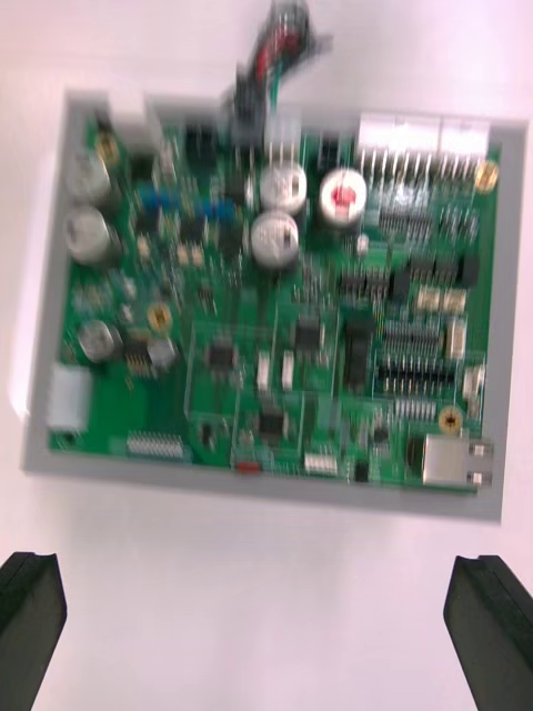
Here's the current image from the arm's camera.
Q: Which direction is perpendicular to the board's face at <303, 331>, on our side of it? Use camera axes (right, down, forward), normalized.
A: (-0.05, -0.01, -1.00)
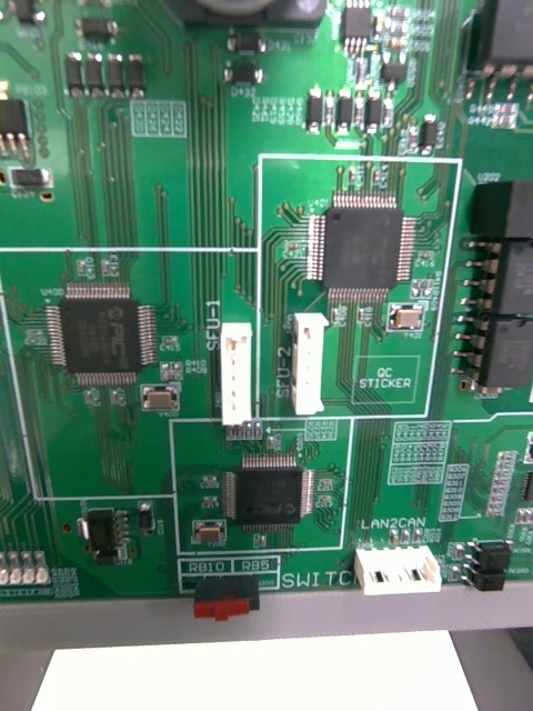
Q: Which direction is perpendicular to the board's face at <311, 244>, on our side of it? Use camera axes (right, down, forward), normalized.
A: (0.07, 0.31, -0.95)
